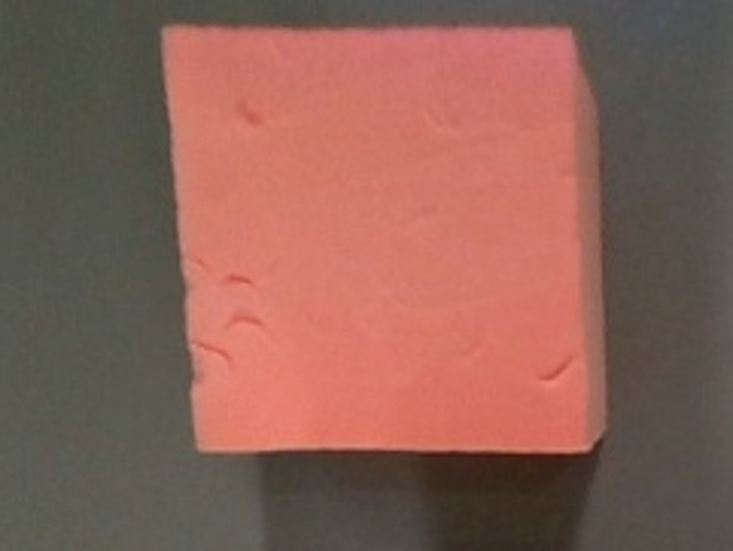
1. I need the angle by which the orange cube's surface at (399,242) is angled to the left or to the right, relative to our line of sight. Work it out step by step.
Normal (right, down, forward): [-0.33, -0.07, -0.94]
Result: To the left by 18 deg.
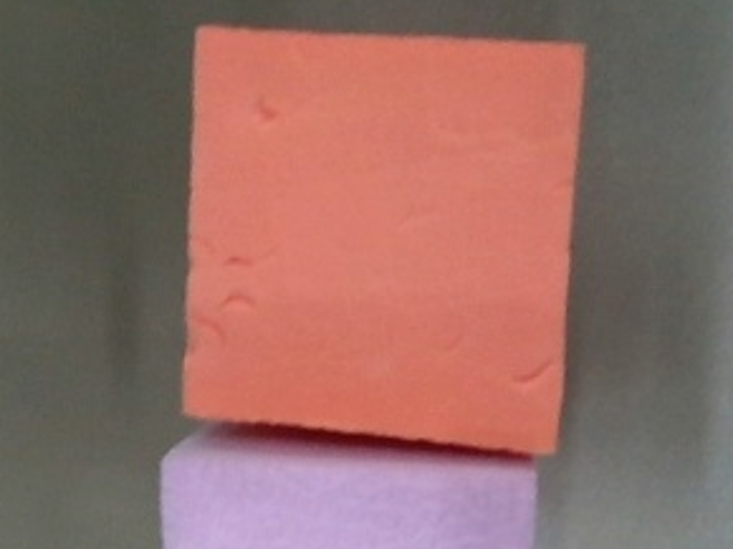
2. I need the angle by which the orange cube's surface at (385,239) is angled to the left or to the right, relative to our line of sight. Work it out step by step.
Normal (right, down, forward): [-0.22, 0.03, -0.98]
Result: To the left by 12 deg.
